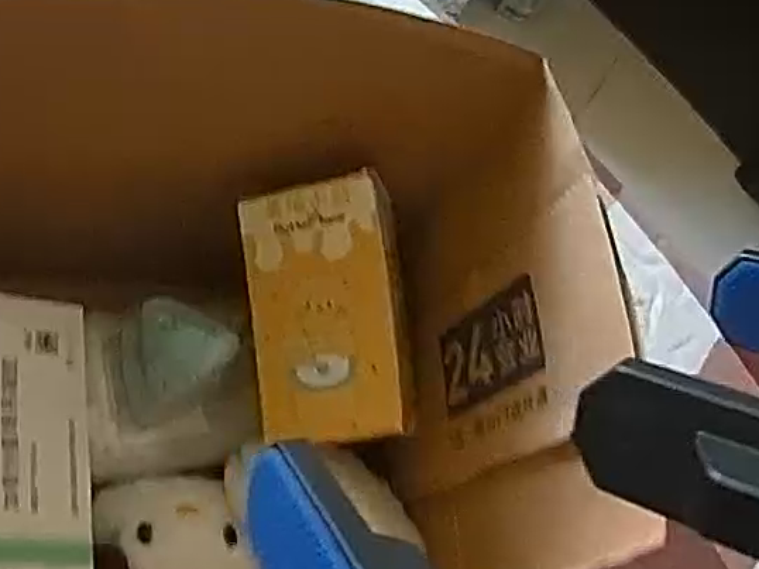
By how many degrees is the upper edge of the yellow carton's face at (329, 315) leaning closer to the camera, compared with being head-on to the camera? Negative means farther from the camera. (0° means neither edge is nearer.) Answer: -1
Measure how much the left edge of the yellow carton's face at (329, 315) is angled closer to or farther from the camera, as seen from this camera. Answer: 13° farther from the camera
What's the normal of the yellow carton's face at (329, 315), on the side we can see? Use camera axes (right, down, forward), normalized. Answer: [-0.16, -0.05, -0.99]
